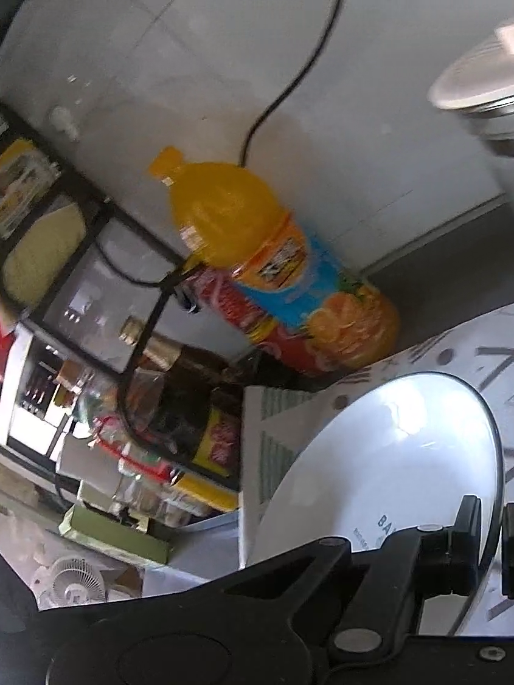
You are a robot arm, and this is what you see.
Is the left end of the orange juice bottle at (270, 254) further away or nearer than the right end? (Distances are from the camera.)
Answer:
nearer
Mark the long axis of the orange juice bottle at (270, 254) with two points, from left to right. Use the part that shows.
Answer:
(159, 154) and (387, 355)
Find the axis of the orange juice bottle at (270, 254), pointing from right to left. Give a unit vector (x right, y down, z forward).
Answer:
x=-0.78, y=-0.57, z=-0.27
